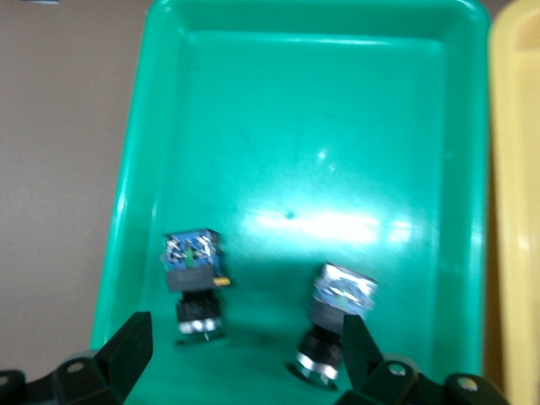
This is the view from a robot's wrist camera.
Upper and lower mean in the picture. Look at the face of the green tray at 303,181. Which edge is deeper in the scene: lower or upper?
The upper edge.
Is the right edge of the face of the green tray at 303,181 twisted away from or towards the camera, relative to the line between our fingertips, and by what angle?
6° towards the camera.
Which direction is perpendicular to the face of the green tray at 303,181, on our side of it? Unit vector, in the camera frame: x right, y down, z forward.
x=-0.11, y=-0.13, z=-0.99
